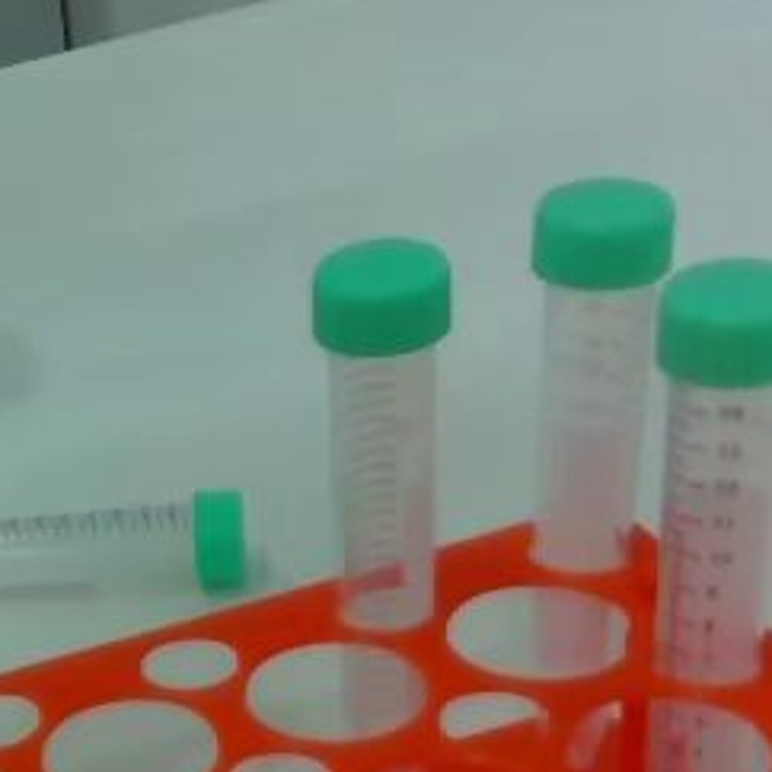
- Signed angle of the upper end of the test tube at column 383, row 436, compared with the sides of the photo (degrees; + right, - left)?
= -2
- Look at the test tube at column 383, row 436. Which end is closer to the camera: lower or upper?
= Upper.
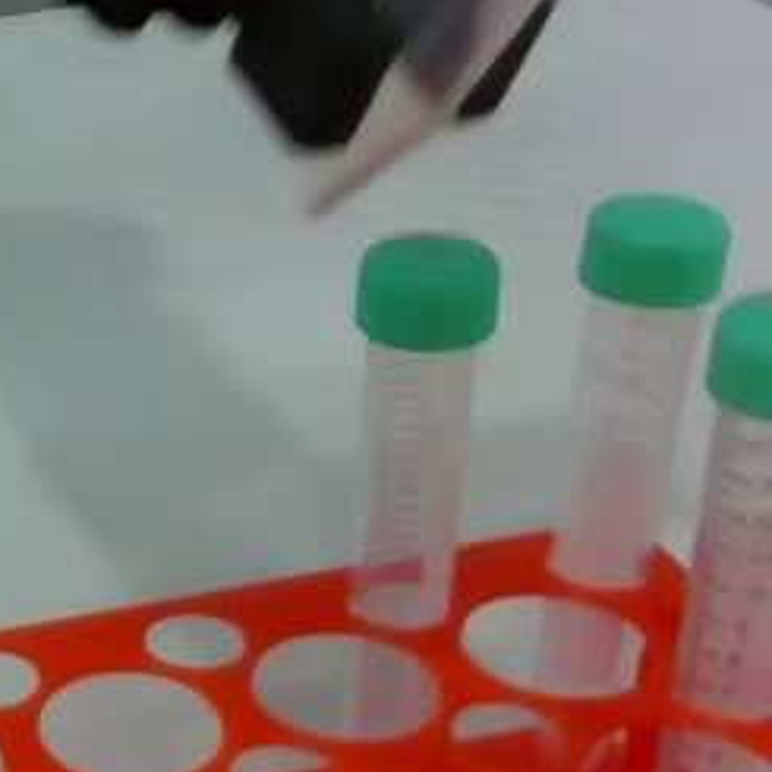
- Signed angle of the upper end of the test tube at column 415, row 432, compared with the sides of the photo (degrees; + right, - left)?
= 6
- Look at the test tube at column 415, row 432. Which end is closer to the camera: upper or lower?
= Upper.
